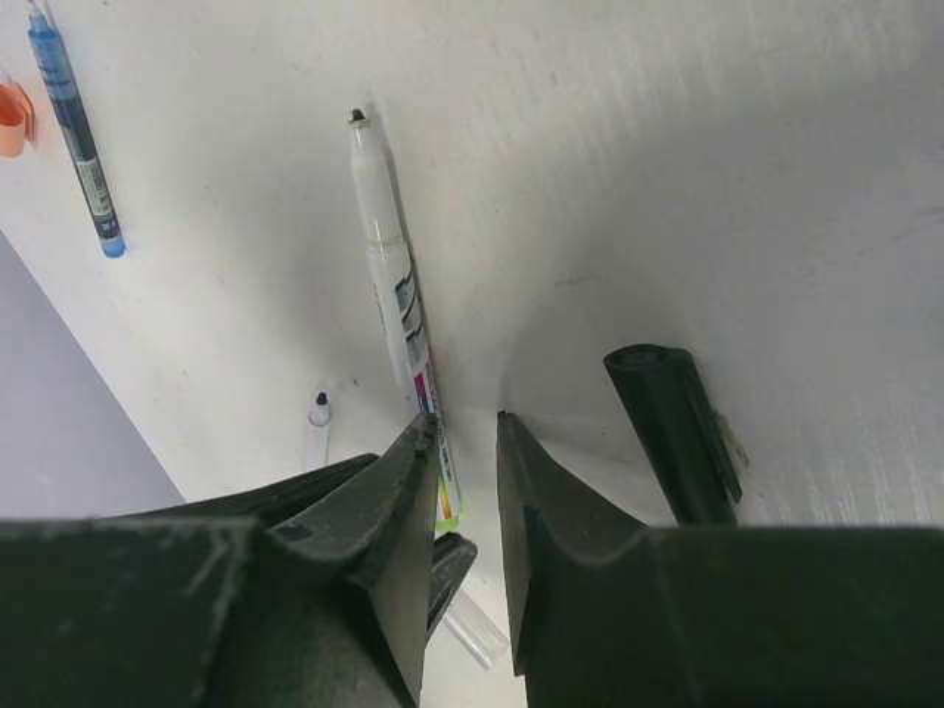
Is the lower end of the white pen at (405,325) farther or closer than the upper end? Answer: Farther.
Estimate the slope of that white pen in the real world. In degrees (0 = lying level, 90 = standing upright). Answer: 1 degree.
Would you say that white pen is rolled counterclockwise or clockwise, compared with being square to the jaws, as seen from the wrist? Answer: Counterclockwise.
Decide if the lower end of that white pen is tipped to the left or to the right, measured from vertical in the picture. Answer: To the right.
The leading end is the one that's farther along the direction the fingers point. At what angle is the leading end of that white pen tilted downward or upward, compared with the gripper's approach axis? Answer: Upward by 72 degrees.
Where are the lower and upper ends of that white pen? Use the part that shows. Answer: (456,527) and (351,110)
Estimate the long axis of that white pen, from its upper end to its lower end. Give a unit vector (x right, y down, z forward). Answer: x=0.16, y=0.84, z=0.52
